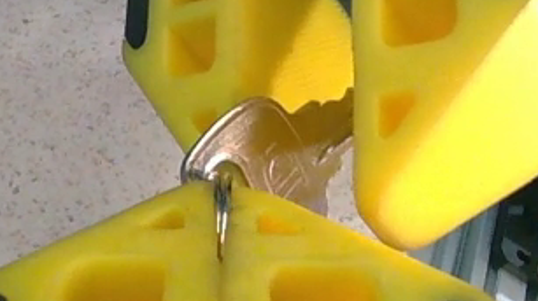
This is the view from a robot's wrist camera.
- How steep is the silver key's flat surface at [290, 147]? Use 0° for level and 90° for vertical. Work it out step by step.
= Normal (right, down, forward): x=0.86, y=-0.06, z=-0.51
Up: x=0.38, y=-0.35, z=-0.86
Result: 38°.
